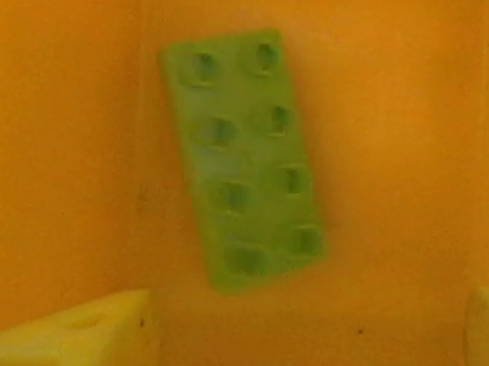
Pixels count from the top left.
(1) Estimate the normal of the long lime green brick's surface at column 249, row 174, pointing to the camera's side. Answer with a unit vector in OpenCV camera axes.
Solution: (-0.04, 0.06, -1.00)
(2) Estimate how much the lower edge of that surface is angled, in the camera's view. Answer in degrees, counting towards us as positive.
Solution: -3
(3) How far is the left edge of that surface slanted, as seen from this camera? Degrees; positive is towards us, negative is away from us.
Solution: -2
